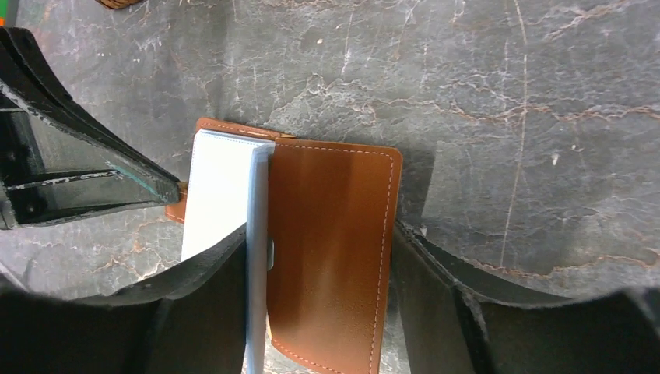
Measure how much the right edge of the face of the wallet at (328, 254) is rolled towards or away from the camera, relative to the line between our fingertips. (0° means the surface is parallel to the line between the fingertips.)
21 degrees towards
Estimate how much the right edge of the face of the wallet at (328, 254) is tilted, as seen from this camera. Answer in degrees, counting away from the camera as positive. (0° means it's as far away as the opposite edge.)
-21
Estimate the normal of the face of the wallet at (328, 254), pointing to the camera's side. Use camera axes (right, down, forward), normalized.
[-0.35, 0.05, -0.94]
